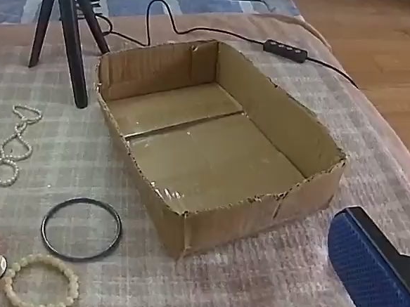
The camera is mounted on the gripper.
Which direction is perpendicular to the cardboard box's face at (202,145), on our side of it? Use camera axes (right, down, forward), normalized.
x=0.07, y=-0.76, z=-0.64
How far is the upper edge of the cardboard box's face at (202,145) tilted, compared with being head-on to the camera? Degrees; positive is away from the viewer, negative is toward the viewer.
51
